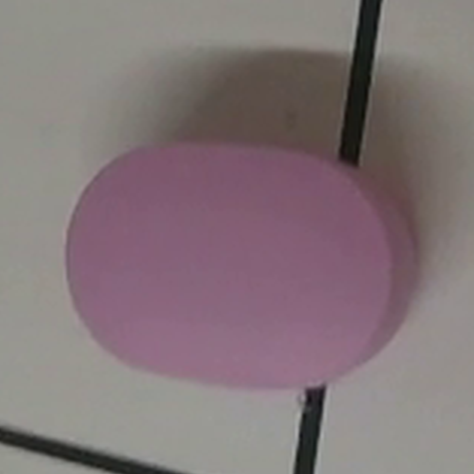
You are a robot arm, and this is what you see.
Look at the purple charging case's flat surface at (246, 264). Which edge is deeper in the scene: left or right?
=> the left edge
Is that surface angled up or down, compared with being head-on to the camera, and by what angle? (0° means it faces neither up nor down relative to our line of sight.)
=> 5 deg down
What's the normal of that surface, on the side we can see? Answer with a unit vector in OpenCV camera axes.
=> [-0.38, 0.06, -0.92]
